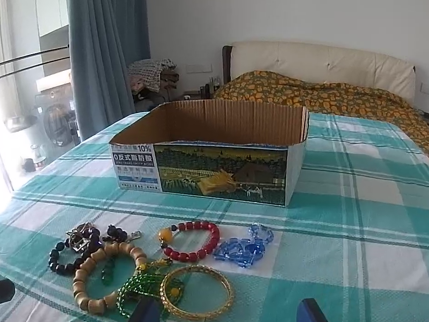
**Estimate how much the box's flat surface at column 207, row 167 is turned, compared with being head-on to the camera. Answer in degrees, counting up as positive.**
-28

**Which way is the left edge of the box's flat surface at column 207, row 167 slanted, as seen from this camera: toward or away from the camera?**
away from the camera

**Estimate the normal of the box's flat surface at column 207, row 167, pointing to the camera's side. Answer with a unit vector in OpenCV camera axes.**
x=-0.33, y=0.42, z=-0.85

